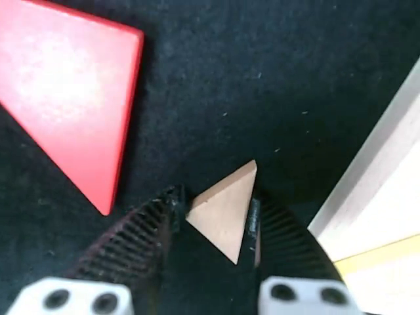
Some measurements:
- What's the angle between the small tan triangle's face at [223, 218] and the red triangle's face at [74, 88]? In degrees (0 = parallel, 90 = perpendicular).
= 5 degrees
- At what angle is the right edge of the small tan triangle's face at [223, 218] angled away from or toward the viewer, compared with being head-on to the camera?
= 5 degrees away
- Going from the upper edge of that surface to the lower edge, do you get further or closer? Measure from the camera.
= further
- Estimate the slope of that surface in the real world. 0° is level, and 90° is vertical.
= 3 degrees
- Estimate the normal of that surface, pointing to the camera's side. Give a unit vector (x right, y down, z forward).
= [0.03, 0.54, -0.84]
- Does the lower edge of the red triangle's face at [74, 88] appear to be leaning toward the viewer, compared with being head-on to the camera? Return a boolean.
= false
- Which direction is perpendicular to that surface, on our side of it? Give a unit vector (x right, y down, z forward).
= [-0.04, 0.49, -0.87]
